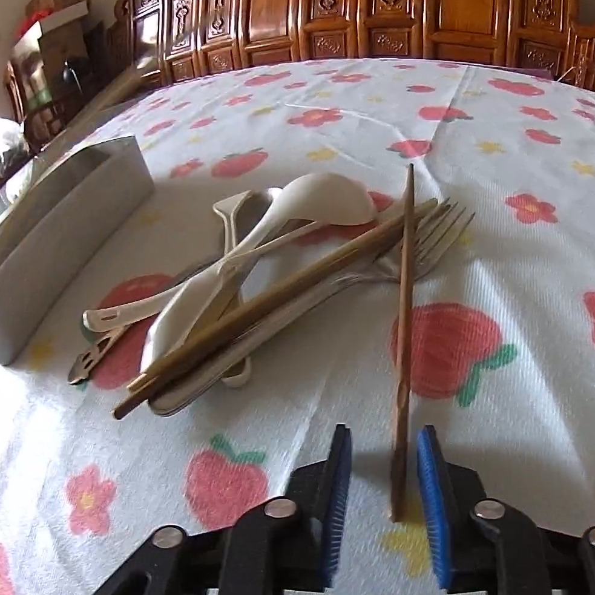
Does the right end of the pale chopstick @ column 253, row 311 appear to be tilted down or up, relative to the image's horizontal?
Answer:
Up.
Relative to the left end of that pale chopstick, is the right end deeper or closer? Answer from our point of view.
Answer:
Deeper.
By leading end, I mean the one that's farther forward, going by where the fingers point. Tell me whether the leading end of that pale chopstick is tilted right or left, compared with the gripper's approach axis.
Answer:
Right.
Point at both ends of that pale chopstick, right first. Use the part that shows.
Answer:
column 406, row 223 and column 111, row 412
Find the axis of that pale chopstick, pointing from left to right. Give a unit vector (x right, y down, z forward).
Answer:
x=0.80, y=-0.49, z=0.34
